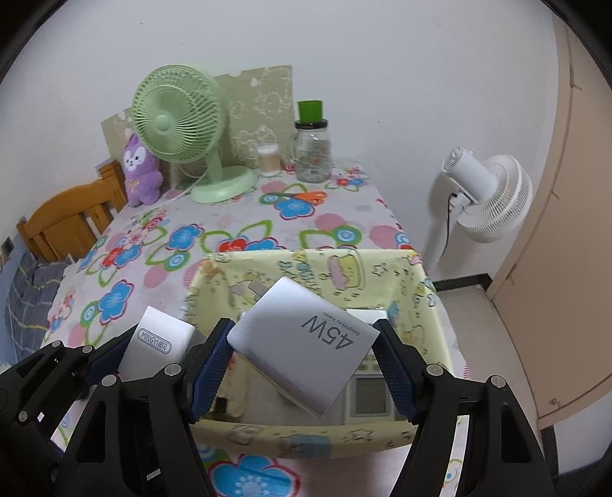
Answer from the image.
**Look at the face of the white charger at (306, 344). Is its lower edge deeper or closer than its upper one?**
Closer.

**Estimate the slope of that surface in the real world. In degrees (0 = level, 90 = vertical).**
6 degrees.

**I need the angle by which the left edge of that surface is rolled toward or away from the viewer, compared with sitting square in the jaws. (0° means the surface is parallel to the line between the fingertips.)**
Away by 4 degrees.

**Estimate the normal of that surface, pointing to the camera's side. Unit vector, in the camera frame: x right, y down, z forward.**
(-0.06, -0.68, -0.73)

